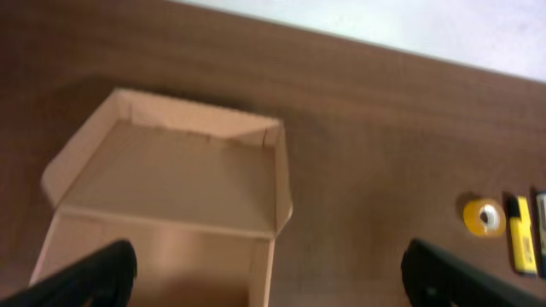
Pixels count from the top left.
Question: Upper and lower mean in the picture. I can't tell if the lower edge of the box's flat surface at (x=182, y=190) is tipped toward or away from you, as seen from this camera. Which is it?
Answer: Toward

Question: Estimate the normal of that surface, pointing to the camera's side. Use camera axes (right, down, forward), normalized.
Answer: [0.26, -0.73, -0.63]

